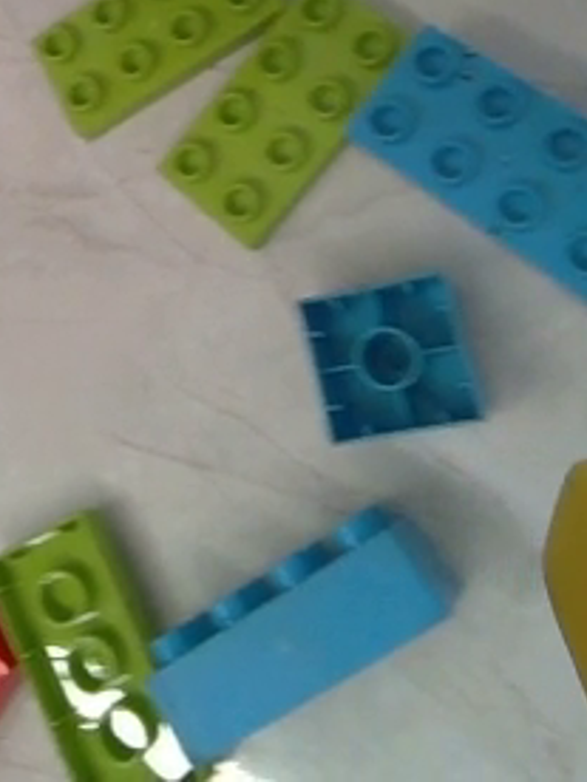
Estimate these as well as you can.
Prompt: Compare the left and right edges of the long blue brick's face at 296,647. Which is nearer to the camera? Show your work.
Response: Normal (right, down, forward): x=-0.18, y=0.03, z=-0.98
Result: right

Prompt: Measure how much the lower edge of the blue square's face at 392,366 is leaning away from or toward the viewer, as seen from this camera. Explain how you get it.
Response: Normal (right, down, forward): x=-0.24, y=-0.04, z=-0.97
Result: 3 deg toward

